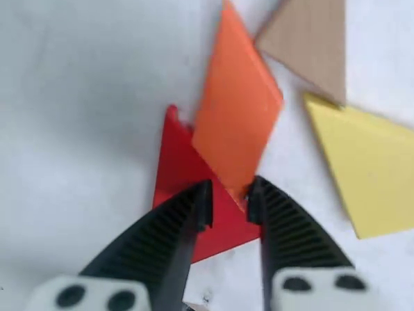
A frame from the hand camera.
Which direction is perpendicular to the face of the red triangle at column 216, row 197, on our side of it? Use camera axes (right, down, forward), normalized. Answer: [-0.15, 0.62, -0.77]
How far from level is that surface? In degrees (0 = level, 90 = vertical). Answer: 1°
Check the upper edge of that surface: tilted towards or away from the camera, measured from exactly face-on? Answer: towards the camera
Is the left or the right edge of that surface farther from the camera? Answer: the left edge
